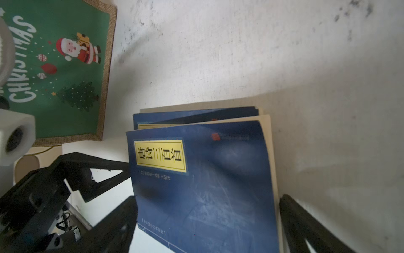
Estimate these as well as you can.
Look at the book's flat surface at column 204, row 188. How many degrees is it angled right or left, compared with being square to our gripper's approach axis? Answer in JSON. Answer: {"direction": "left", "degrees": 34}
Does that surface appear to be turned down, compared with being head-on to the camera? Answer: Yes
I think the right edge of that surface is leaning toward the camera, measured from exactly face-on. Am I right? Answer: Yes
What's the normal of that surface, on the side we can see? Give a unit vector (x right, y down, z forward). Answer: x=-0.56, y=0.09, z=-0.82
